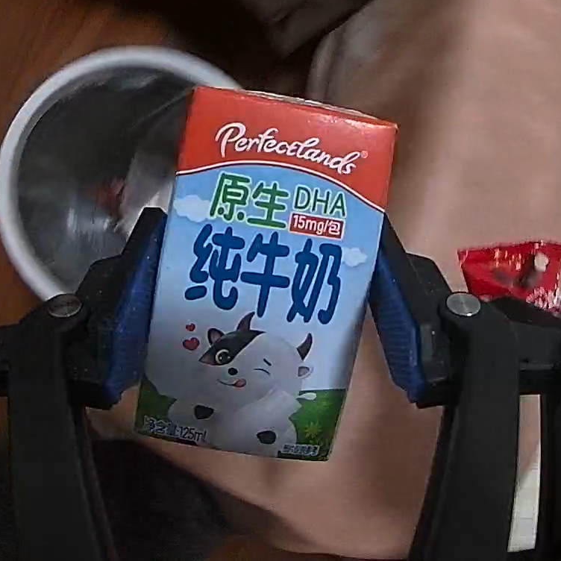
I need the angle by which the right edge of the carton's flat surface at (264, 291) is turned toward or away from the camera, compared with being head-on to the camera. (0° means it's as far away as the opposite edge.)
2° away.
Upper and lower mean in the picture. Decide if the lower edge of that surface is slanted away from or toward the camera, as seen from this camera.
Away.
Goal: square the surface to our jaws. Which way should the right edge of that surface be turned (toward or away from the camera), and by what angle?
Turn it 1° toward the camera.
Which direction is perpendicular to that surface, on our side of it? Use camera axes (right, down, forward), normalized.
(0.08, 0.19, -0.98)
